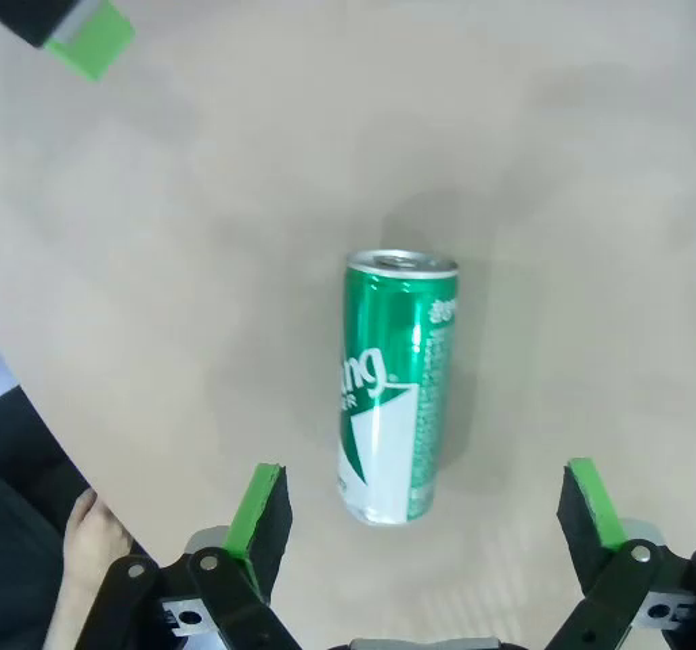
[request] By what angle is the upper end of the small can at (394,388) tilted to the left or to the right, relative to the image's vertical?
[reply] Right by 6°
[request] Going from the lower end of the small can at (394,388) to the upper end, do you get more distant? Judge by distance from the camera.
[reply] No
